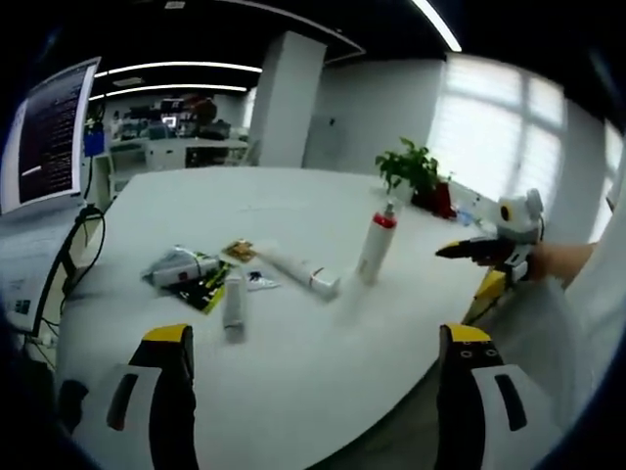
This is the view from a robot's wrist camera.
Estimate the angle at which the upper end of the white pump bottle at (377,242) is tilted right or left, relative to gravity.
0°
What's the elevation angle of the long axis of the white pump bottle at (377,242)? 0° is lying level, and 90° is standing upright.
88°
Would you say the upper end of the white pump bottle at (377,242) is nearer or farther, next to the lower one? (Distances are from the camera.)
nearer
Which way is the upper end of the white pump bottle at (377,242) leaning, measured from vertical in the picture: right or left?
right
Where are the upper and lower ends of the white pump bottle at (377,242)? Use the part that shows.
(391,202) and (362,282)
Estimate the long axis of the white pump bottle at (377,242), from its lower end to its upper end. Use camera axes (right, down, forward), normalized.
x=0.20, y=-0.88, z=-0.42
